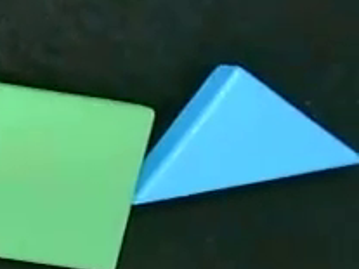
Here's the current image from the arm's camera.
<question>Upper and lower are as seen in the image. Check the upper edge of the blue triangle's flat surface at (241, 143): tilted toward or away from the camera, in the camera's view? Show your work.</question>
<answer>Normal (right, down, forward): [0.44, 0.18, -0.88]
Result: toward</answer>
